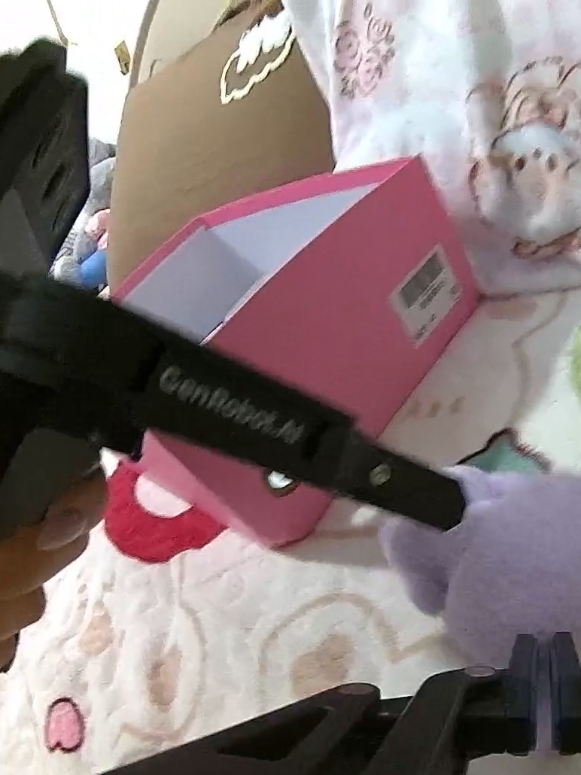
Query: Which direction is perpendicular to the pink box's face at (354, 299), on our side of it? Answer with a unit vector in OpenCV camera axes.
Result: x=0.56, y=0.10, z=-0.82
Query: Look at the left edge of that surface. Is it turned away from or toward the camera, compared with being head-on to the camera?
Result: toward the camera
